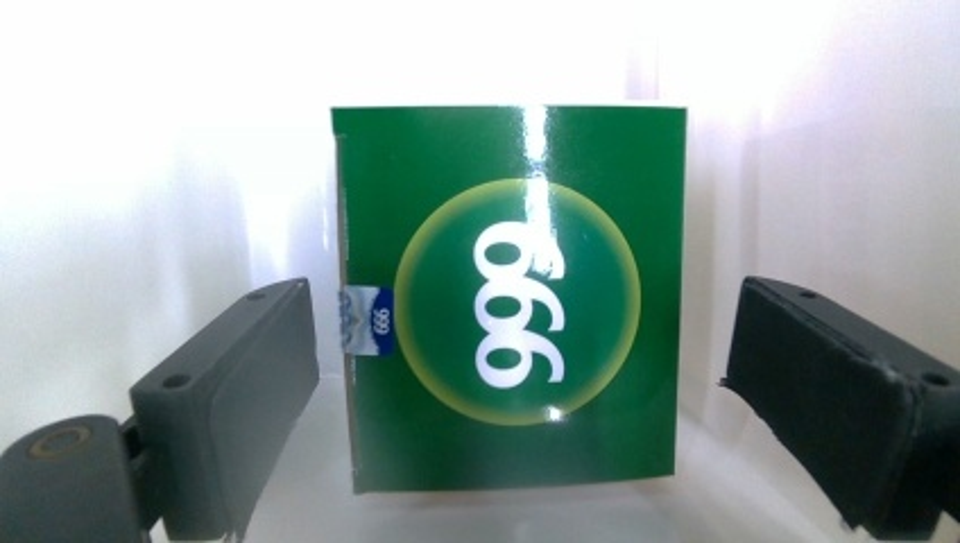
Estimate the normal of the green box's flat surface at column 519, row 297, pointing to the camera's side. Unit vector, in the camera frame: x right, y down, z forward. [0.07, 0.13, -0.99]
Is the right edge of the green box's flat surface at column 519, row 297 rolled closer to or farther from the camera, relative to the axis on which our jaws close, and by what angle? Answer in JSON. {"direction": "farther", "degrees": 3}
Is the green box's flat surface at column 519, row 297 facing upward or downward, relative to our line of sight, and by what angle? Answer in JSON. {"direction": "down", "degrees": 10}
